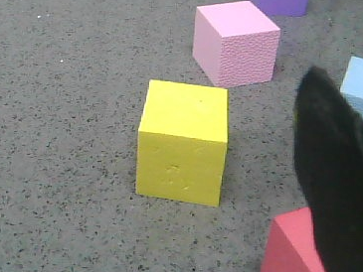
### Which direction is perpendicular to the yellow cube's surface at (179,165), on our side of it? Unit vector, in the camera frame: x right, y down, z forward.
[-0.10, 0.67, -0.74]

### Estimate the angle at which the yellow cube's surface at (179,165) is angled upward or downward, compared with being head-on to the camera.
45° downward

